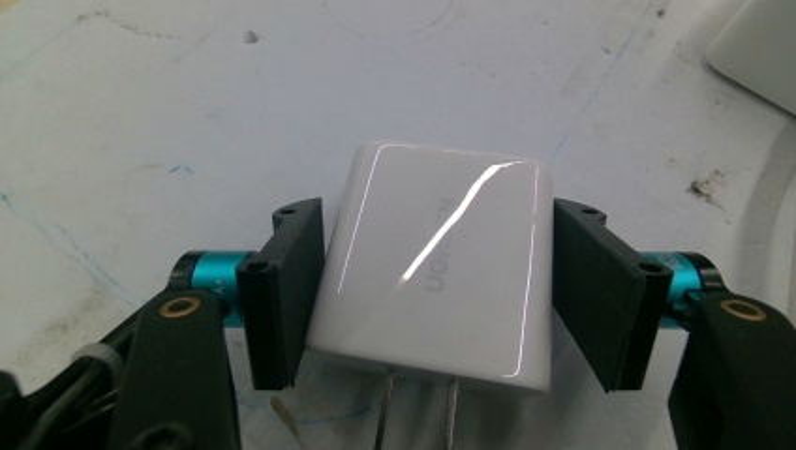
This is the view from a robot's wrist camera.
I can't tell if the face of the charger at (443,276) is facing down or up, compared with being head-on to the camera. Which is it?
Up
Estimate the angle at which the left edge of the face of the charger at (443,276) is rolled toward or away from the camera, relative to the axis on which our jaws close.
Away by 4 deg
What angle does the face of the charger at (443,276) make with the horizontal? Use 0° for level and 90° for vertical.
4 deg
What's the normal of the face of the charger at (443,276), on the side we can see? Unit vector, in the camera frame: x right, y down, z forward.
x=-0.06, y=-0.40, z=-0.92
